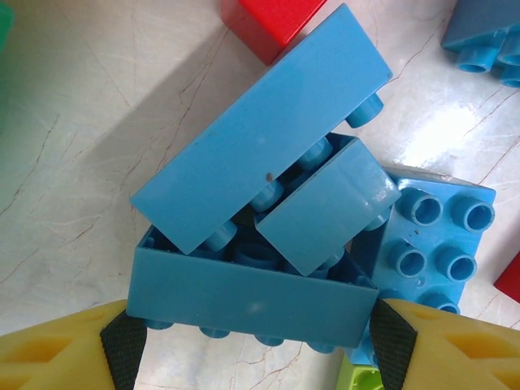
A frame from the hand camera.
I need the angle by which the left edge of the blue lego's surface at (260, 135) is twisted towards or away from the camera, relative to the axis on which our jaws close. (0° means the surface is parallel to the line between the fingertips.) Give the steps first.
Normal (right, down, forward): x=0.11, y=0.27, z=-0.96
Line between the fingertips: x=1.00, y=-0.01, z=0.01
Result: 6° towards
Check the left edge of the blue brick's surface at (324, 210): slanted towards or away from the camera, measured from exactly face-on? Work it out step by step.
Normal (right, down, forward): x=0.11, y=0.27, z=-0.96
Result: towards
